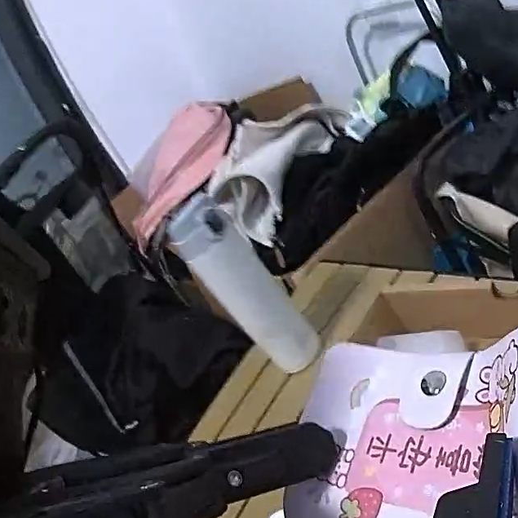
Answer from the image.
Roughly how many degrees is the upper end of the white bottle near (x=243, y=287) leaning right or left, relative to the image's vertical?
Left by 39°.
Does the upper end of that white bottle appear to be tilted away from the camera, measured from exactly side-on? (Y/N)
N
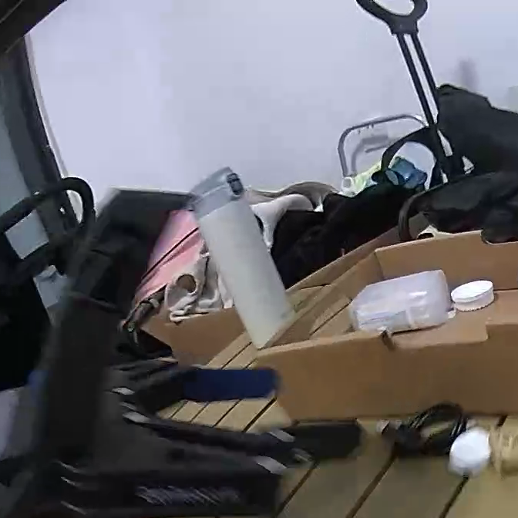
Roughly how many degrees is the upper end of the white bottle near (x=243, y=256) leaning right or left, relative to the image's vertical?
Left by 24°.
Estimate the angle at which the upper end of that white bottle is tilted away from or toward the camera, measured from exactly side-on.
Toward by 8°.
